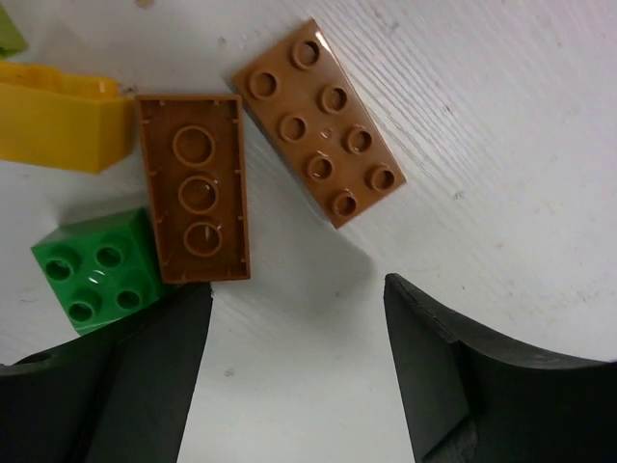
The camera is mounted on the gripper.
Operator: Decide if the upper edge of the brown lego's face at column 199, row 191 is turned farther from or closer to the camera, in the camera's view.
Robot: Closer.
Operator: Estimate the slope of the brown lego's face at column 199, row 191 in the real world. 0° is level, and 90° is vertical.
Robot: 2 deg.
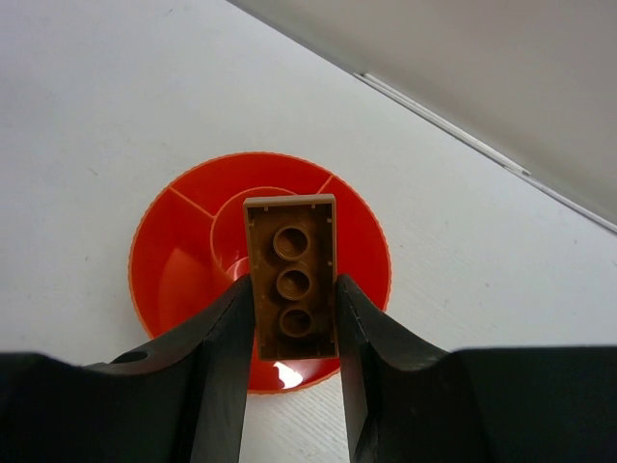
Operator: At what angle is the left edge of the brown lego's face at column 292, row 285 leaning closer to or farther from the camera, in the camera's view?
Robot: 2 deg closer.
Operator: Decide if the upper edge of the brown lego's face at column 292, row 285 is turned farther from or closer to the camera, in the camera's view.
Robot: Closer.
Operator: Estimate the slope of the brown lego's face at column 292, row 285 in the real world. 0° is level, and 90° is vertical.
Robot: 42 deg.
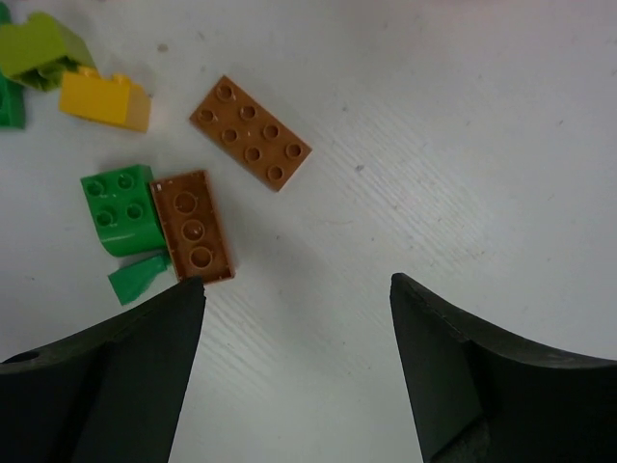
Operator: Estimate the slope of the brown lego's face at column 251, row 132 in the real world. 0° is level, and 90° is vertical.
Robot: 4 deg.
